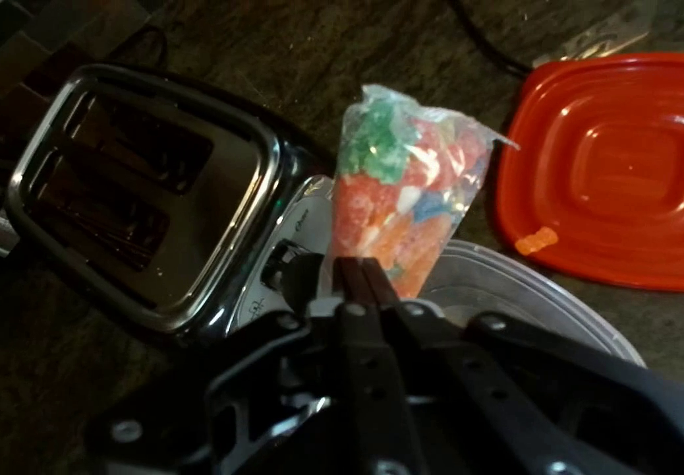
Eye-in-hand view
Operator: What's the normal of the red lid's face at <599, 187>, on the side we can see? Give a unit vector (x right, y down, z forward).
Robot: [-0.30, -0.27, -0.91]
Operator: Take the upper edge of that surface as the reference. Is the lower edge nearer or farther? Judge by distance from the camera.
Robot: nearer
